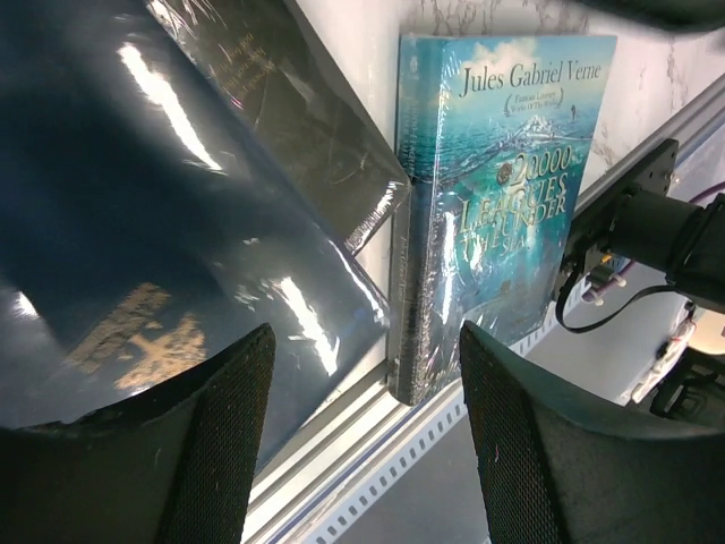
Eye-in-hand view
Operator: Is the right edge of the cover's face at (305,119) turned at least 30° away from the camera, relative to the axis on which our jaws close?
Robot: Yes
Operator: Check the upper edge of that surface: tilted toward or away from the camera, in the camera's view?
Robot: Toward the camera
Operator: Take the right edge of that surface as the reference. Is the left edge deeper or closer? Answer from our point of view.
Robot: Closer
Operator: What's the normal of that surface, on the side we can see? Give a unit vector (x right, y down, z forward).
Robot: x=0.62, y=0.38, z=-0.69
